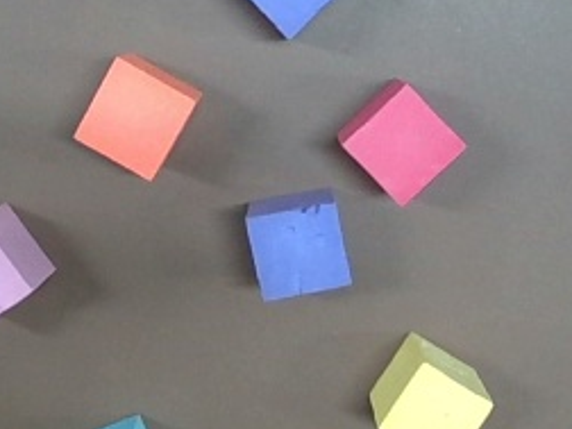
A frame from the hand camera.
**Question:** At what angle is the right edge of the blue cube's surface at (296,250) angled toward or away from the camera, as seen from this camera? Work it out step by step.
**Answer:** Normal (right, down, forward): [-0.03, 0.21, -0.98]
Result: Toward the camera by 1°.

